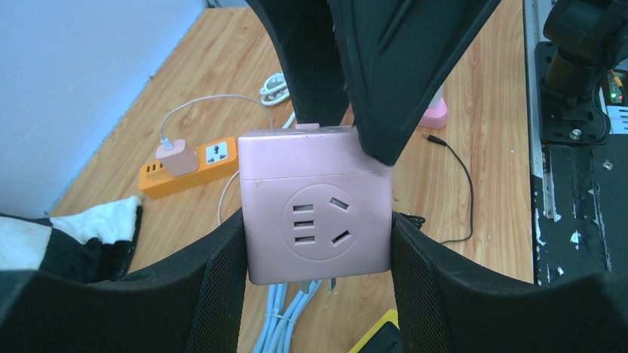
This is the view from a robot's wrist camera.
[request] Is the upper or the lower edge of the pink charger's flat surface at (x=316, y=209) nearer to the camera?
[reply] Upper.
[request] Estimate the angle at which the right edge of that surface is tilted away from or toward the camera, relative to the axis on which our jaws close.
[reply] 6 degrees away.
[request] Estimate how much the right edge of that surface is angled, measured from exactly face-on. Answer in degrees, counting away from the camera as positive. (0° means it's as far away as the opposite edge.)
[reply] 4
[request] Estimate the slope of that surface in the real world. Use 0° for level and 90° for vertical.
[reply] 45 degrees.
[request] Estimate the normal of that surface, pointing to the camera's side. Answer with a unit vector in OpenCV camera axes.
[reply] [0.06, 0.16, -0.99]
